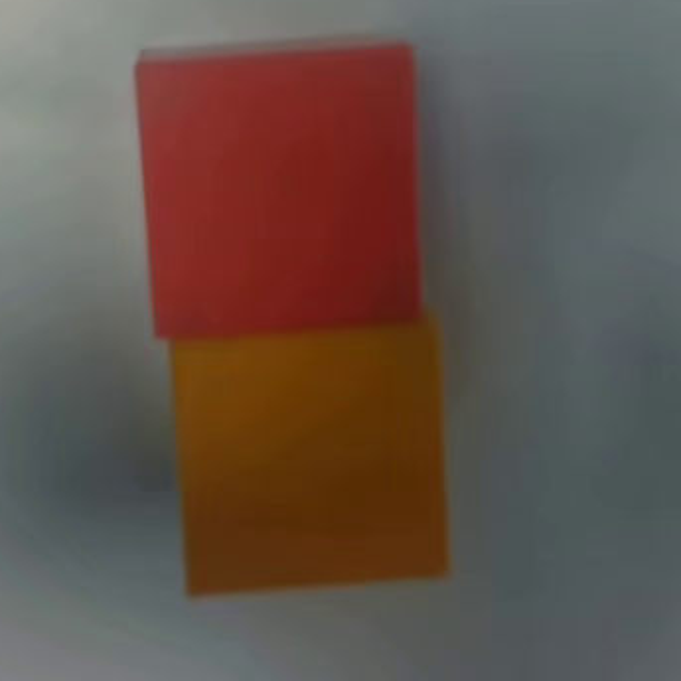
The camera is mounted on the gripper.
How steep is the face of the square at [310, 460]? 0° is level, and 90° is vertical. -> 7°.
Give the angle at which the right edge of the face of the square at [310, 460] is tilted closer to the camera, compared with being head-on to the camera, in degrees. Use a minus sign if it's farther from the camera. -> -6
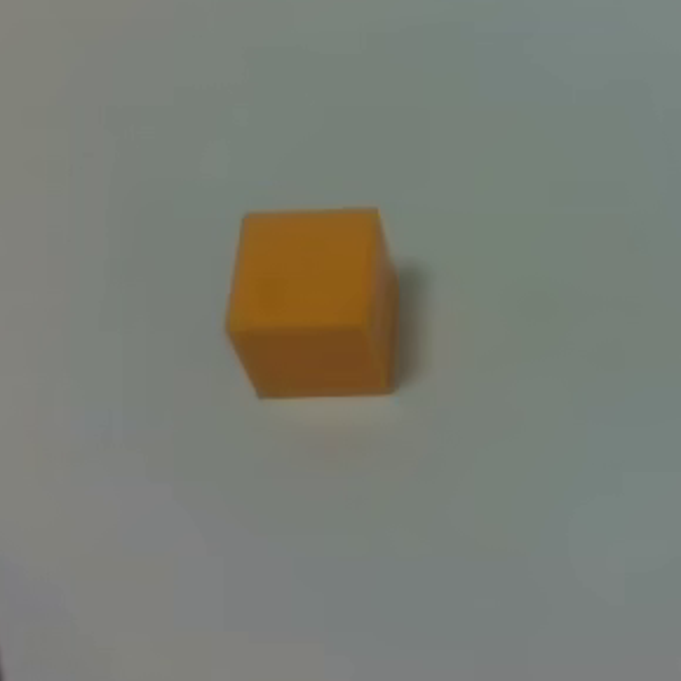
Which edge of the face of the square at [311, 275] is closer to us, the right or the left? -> The right edge.
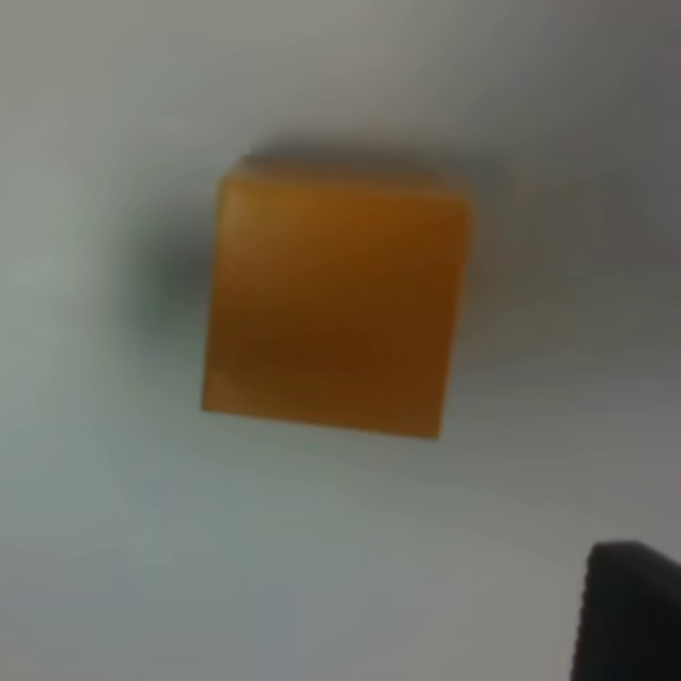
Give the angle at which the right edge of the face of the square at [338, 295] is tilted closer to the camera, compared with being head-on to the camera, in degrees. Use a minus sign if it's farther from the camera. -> -1
